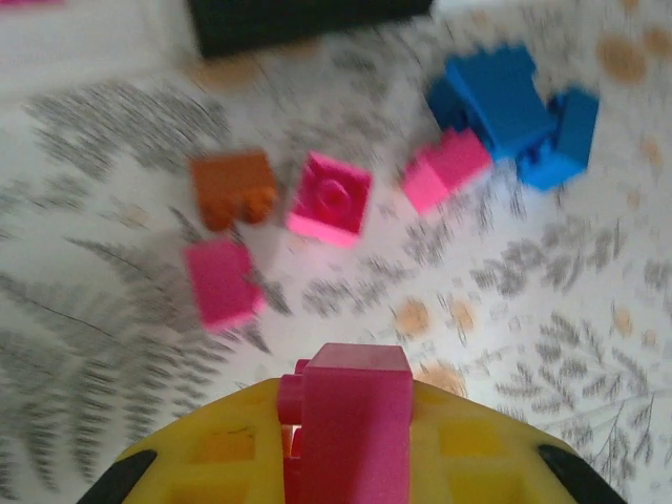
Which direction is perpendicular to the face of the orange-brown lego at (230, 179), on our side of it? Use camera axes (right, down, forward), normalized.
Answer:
[0.19, -0.24, -0.95]
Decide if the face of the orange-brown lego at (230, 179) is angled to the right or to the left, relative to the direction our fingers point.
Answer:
Right.
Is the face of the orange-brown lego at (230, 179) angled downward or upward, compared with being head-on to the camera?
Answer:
Up.
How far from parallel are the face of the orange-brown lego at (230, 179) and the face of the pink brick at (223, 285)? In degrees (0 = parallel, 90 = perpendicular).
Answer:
1°.
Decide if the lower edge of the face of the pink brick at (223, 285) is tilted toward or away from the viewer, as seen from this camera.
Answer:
Toward.
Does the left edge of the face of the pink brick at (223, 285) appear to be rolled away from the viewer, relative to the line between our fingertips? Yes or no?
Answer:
No.
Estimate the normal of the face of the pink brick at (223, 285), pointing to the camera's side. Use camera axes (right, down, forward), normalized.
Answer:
[0.19, -0.23, -0.95]
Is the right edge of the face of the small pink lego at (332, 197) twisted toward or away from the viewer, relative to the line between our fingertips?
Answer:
Away.
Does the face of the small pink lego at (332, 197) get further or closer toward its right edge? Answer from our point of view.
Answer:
Further.
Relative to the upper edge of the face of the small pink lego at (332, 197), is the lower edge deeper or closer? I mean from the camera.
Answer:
Closer.
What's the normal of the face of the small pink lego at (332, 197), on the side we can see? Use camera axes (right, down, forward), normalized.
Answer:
[0.22, -0.25, -0.94]
